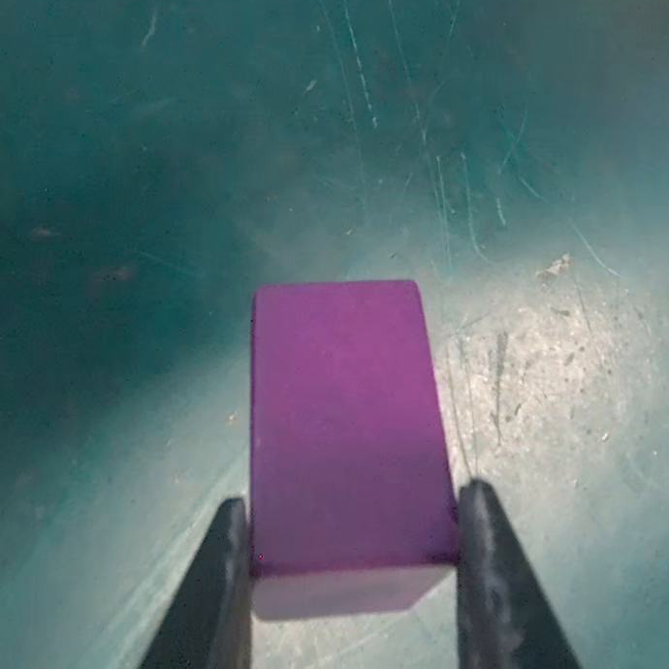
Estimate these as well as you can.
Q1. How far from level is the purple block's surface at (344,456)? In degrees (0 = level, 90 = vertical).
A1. 34 degrees.

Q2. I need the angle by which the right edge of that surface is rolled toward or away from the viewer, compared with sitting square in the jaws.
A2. 4 degrees away from the viewer.

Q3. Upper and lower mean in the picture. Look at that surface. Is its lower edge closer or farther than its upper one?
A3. Closer.

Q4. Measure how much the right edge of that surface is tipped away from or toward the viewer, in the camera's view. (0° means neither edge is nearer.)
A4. 4 degrees away from the viewer.

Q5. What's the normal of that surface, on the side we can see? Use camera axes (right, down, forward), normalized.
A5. (0.06, -0.41, -0.91)

